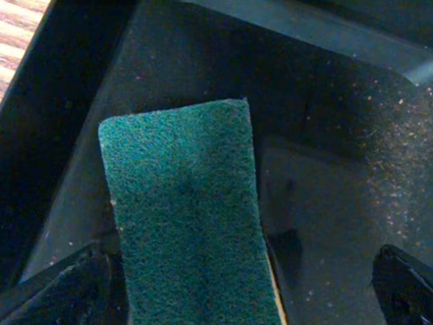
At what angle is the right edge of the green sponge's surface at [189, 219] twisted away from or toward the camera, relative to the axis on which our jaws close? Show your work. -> Normal (right, down, forward): x=-0.01, y=-0.12, z=-0.99
Line between the fingertips: x=1.00, y=0.01, z=-0.08
Result: Away by 4°.
